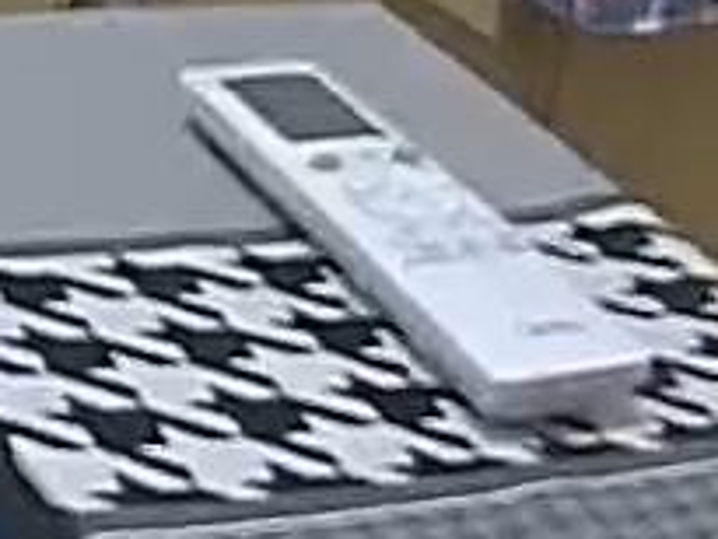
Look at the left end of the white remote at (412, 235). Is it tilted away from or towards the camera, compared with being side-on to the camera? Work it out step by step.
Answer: Ends: left (199, 51); right (617, 423)
Axis, right to left (right, down, forward): x=-0.48, y=-0.43, z=0.77
Result: away from the camera
